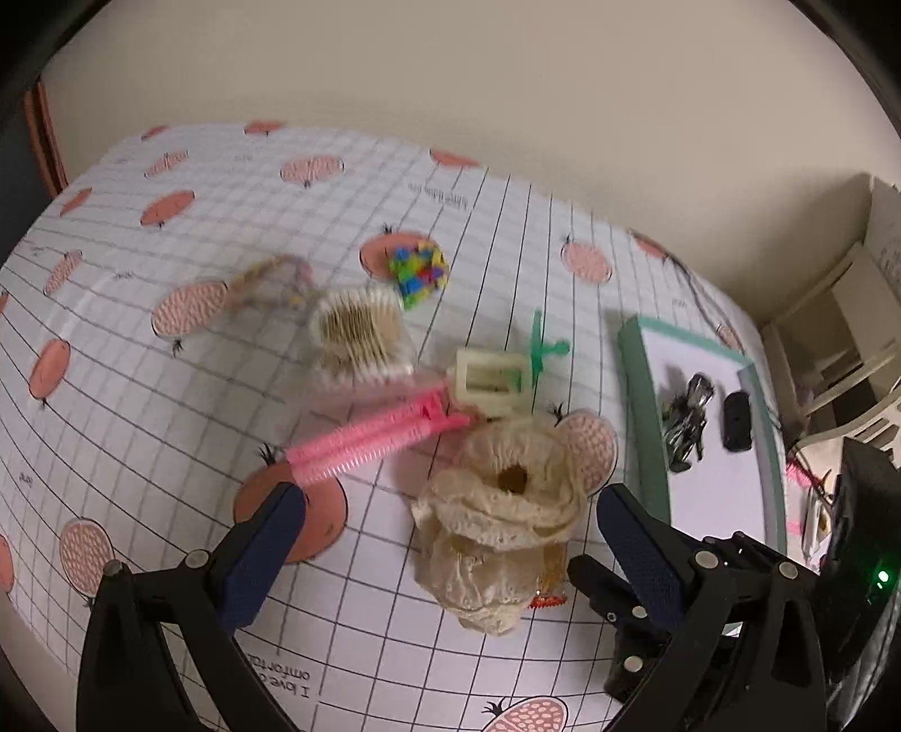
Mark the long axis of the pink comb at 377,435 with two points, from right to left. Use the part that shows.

463,399 and 291,471

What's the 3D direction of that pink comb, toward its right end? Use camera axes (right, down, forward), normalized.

[0.86, -0.33, 0.39]

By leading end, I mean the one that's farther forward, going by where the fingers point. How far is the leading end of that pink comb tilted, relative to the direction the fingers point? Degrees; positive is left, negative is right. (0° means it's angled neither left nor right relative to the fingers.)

-64

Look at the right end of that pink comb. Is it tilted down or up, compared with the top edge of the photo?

up

